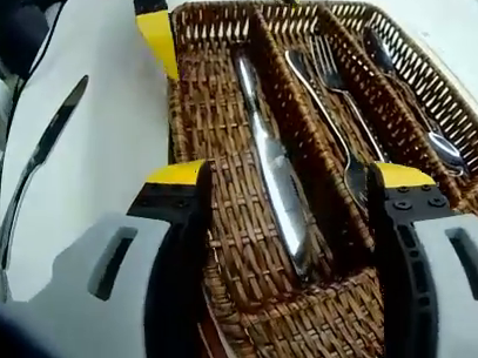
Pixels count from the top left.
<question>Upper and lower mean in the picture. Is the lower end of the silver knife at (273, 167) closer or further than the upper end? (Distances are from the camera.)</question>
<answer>closer</answer>
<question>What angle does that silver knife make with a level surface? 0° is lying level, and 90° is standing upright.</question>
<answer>0 deg</answer>
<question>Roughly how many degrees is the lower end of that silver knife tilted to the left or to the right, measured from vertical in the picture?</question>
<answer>right by 18 deg</answer>
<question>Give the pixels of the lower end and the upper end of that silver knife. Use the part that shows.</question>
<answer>(313, 275) and (240, 54)</answer>
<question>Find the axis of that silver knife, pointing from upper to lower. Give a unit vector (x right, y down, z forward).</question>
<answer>x=0.21, y=0.92, z=-0.32</answer>
